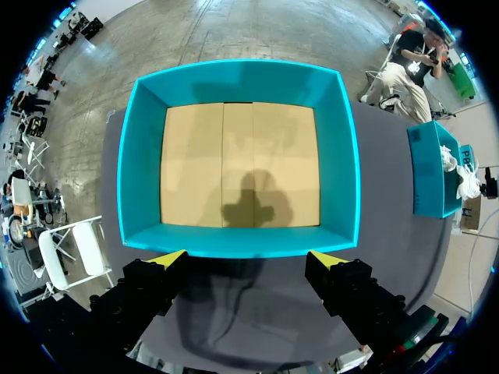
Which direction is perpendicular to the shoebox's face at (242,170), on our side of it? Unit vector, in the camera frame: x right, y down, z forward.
(0.02, -0.01, -1.00)
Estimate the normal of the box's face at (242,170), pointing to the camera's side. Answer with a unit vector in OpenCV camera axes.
(0.02, -0.01, -1.00)
